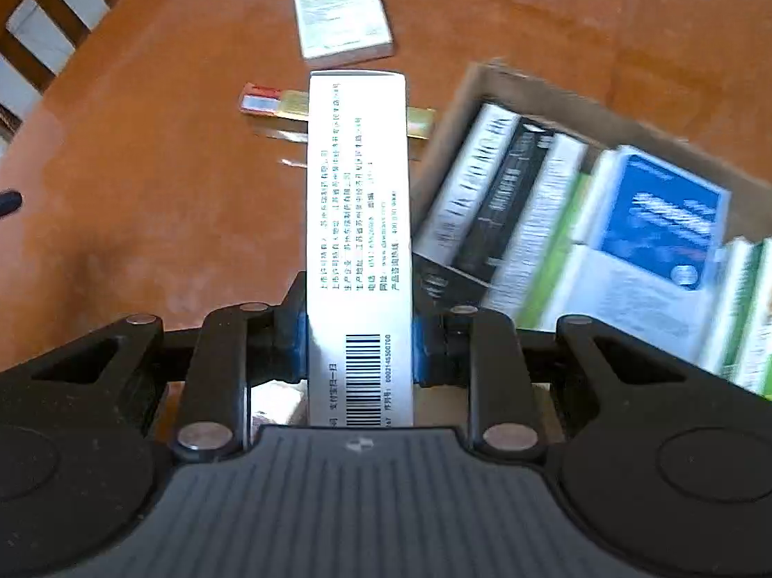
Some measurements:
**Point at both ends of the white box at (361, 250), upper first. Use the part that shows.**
(355, 70) and (367, 428)

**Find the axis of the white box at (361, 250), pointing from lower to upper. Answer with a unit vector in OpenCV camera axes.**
x=-0.04, y=-0.99, z=-0.11

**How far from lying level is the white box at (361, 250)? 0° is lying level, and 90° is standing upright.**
19 degrees

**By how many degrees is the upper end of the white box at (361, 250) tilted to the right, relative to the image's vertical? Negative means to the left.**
-2

